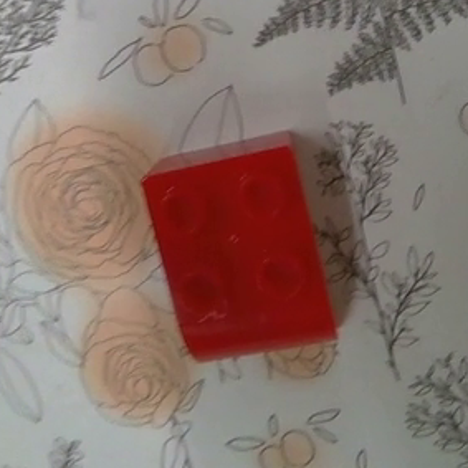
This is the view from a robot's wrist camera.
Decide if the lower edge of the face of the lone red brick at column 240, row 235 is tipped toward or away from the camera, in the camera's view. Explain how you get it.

Normal (right, down, forward): (-0.02, 0.31, -0.95)
Result: Away from the camera

